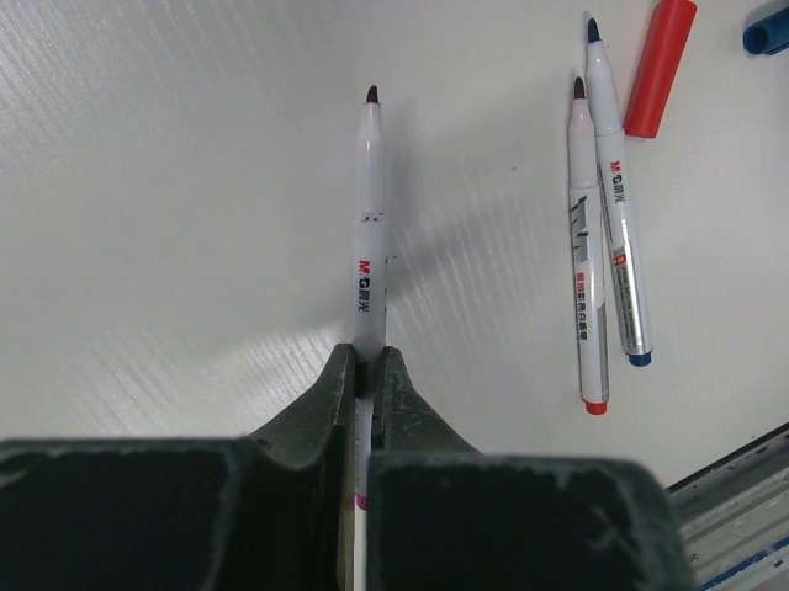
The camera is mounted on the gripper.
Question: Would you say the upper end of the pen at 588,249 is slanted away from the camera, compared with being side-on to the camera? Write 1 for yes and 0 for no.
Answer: 0

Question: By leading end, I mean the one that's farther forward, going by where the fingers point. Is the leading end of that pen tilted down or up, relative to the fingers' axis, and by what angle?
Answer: Up by 64°

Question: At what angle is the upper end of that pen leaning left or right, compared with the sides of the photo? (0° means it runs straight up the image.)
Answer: Left by 3°

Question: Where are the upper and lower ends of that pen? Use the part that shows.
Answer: 579,77 and 595,414

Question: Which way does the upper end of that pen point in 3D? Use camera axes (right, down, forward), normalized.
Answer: x=-0.20, y=-0.90, z=-0.38

